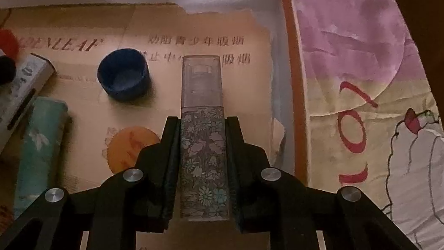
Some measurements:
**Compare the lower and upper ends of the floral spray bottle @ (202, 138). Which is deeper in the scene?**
Upper.

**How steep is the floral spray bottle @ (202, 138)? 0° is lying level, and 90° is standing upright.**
1°.

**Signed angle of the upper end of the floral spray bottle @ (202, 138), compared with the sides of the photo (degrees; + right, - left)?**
-3

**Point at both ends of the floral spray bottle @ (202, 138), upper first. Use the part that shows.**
(198, 55) and (206, 221)

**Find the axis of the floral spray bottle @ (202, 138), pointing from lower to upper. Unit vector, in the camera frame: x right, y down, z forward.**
x=-0.09, y=-0.92, z=0.39

